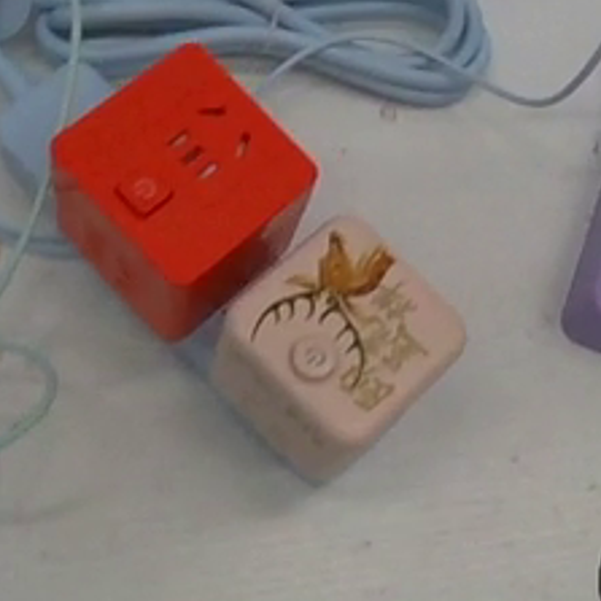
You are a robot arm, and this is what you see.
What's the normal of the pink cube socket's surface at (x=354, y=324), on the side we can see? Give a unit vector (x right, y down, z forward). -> [0.14, -0.33, -0.93]
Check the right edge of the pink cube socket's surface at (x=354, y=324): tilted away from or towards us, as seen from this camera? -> Away
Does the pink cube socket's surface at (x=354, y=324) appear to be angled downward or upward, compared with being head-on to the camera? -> Up
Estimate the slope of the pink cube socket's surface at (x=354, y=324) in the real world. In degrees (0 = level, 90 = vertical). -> 1°
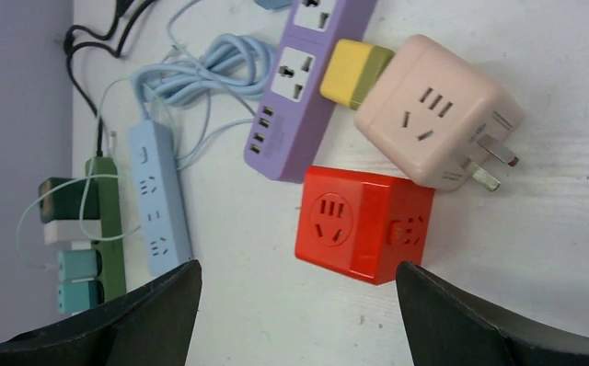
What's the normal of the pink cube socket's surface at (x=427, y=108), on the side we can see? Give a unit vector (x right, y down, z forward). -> [-0.67, -0.06, -0.74]
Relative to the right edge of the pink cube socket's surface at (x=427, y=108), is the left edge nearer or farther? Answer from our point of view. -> Farther
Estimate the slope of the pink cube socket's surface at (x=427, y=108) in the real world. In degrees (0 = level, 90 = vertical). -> 0°
